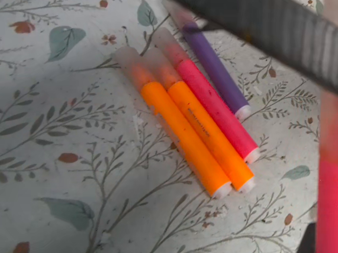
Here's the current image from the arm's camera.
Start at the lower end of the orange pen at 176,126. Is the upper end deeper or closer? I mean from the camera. Deeper
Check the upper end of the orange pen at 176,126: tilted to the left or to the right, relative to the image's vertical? Left
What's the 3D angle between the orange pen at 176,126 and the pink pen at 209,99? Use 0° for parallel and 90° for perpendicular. 0°
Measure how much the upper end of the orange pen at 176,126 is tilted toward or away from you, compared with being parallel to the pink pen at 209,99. 0°
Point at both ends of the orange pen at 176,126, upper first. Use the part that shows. 121,48 and 225,195
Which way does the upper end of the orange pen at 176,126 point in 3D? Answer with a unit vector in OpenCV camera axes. [-0.51, -0.77, 0.38]
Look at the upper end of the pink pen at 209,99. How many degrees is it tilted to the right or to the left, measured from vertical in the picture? 37° left
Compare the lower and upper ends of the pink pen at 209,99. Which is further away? Upper
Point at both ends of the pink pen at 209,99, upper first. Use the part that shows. 157,29 and 255,160
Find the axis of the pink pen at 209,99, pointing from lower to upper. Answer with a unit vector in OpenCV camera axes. [-0.52, -0.77, 0.38]
